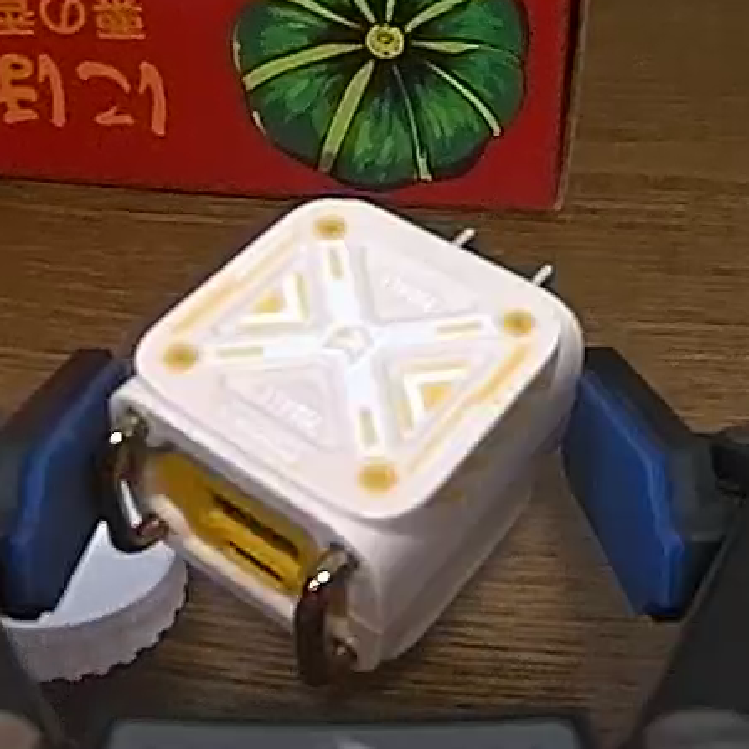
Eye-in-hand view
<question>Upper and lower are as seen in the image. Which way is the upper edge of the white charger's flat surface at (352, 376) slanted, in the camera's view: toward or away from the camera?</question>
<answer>Away from the camera.</answer>
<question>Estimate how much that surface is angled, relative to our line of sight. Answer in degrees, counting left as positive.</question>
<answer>0</answer>
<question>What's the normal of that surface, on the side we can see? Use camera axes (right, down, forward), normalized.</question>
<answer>[0.01, -0.65, -0.76]</answer>
